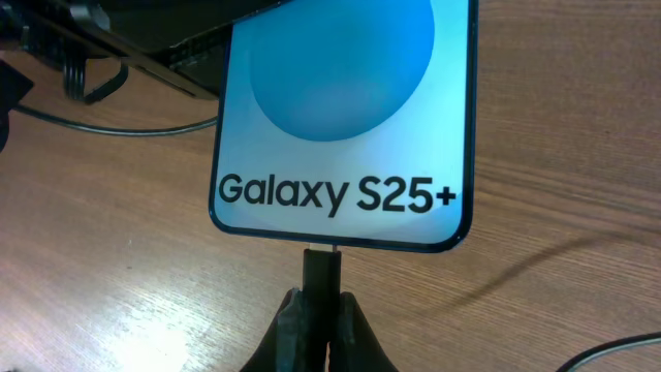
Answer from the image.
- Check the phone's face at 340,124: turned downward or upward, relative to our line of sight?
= up
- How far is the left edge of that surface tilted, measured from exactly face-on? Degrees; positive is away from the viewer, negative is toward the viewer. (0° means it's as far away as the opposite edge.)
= 19
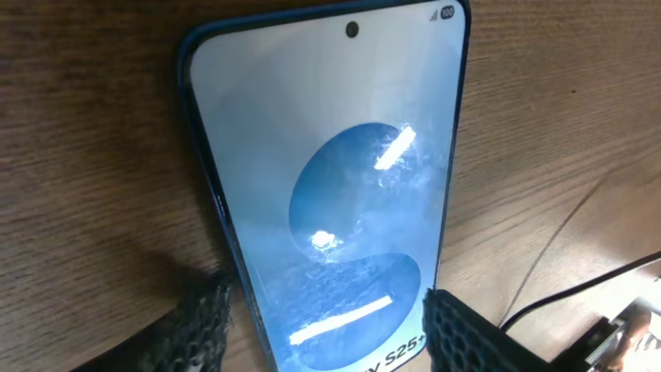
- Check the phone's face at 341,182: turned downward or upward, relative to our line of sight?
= down
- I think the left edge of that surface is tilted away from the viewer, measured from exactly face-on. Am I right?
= no
